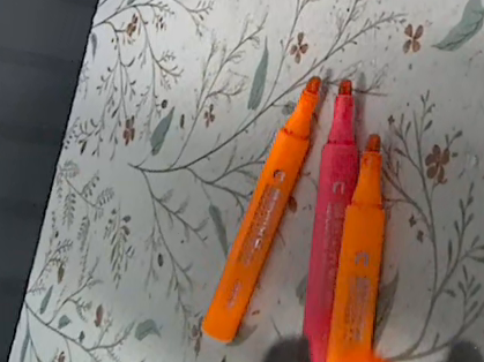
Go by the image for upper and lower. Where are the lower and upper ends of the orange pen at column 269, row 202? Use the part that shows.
column 215, row 339 and column 318, row 79
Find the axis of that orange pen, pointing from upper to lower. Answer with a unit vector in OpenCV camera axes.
(-0.35, 0.86, 0.36)
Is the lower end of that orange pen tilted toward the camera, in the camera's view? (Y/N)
N
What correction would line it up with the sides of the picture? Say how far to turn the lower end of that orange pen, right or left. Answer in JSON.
{"turn": "right", "degrees": 22}
